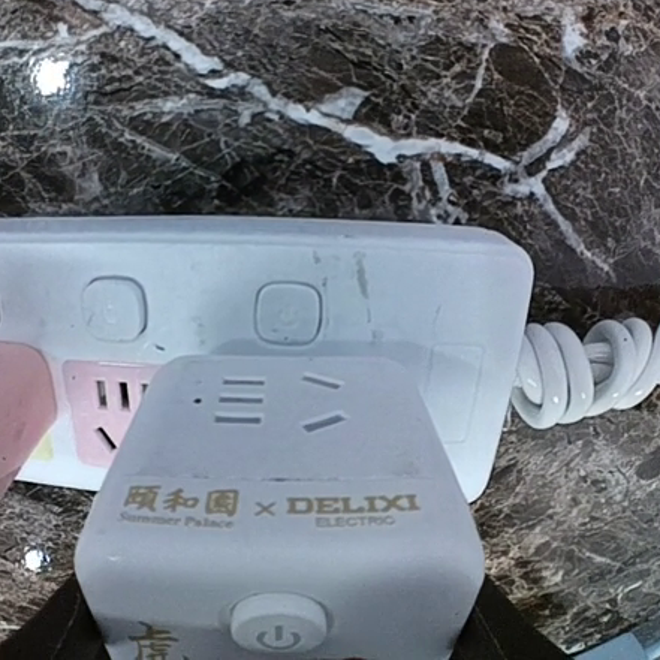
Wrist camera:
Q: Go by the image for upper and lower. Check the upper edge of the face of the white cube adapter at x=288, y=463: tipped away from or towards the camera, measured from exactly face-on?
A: away from the camera
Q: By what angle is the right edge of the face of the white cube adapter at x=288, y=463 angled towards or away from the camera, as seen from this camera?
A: away from the camera by 2°
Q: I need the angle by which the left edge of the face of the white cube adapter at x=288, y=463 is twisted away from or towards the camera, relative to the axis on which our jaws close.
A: towards the camera by 1°
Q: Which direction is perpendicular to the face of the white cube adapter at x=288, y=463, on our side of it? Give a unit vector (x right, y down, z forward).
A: [0.05, -0.92, -0.38]
